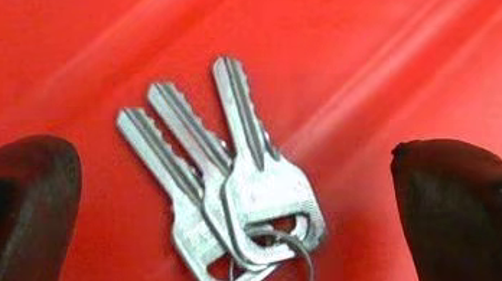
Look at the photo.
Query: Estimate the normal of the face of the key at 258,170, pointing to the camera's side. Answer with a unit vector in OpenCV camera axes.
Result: [0.11, -0.40, -0.91]
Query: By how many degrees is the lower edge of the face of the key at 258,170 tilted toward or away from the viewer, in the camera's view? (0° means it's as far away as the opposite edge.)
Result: toward by 21°
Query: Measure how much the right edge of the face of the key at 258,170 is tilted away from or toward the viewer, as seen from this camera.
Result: away by 7°
